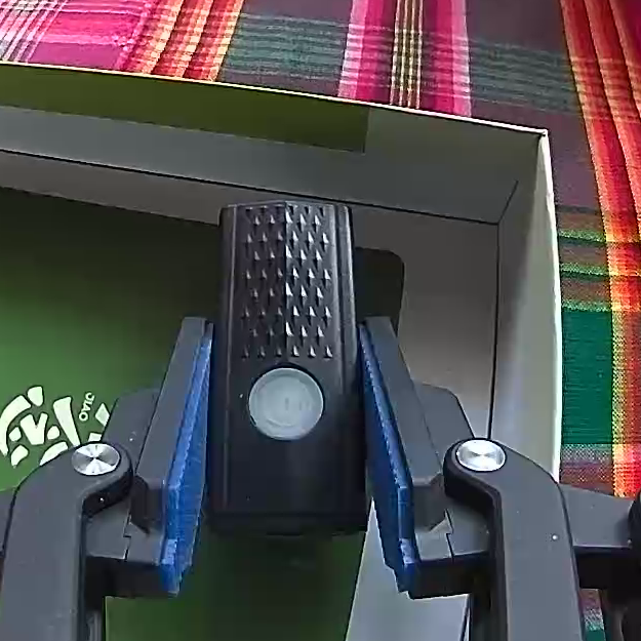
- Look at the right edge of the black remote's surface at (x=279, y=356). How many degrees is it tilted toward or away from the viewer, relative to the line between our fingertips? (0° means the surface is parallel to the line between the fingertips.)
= 1° toward the viewer
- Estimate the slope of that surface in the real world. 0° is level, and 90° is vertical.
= 1°
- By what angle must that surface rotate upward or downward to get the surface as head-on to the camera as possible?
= Turn it 20° downward
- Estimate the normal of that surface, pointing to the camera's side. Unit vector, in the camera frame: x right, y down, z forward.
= x=0.04, y=-0.40, z=-0.92
